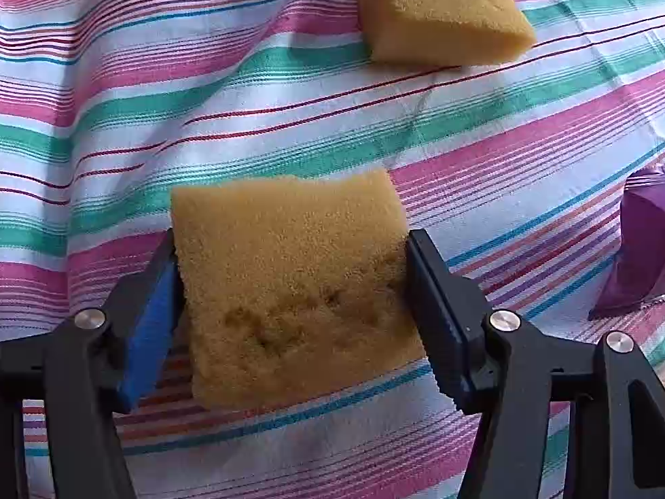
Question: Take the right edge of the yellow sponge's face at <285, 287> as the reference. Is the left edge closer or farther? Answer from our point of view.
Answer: Closer

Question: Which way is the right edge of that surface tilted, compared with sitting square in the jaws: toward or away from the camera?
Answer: Away

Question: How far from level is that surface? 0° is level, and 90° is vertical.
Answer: 10°

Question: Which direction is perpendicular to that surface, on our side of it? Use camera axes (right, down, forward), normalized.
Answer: (0.25, -0.18, -0.95)

